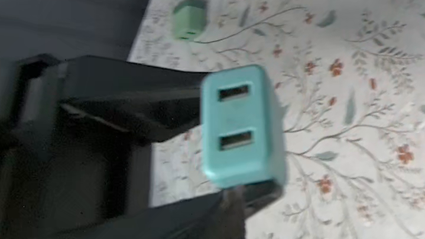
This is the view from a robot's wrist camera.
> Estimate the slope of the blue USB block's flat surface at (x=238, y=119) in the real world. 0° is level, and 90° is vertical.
44 degrees
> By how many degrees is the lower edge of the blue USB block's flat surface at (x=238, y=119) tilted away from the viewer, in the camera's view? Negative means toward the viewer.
-19
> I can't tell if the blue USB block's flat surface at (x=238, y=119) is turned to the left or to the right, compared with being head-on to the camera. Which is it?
to the left
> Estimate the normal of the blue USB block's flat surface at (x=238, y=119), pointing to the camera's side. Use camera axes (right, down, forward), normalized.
[-0.25, -0.32, -0.91]
